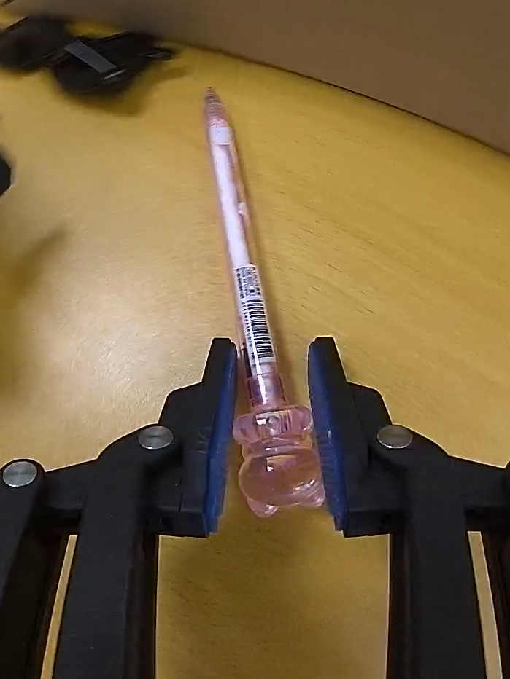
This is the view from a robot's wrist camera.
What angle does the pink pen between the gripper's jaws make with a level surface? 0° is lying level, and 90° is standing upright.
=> 3°.
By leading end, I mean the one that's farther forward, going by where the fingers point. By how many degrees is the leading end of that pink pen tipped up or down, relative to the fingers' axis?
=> 41° up.
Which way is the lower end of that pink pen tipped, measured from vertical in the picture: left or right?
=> Right.
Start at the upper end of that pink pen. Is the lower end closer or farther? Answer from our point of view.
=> Closer.
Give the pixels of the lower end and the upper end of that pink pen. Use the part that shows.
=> <291, 512> and <213, 88>
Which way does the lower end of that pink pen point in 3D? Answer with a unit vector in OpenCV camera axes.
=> [0.17, 0.92, -0.36]
